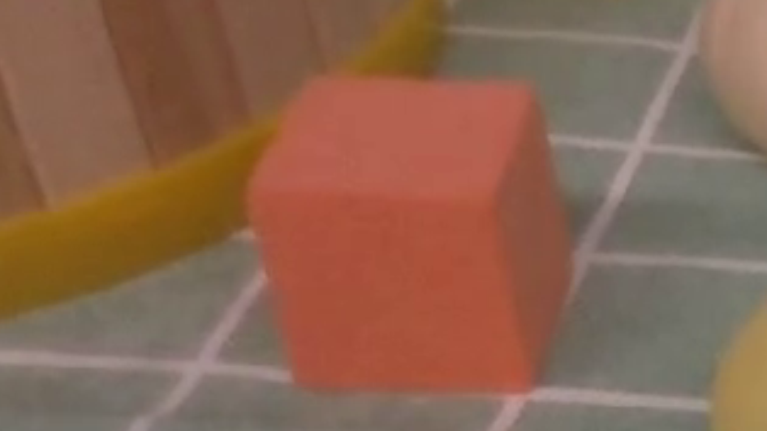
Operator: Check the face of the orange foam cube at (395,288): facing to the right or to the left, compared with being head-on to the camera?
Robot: Left
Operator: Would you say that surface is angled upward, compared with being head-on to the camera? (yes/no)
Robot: No
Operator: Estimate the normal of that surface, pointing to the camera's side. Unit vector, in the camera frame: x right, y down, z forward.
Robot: [-0.21, 0.52, -0.83]
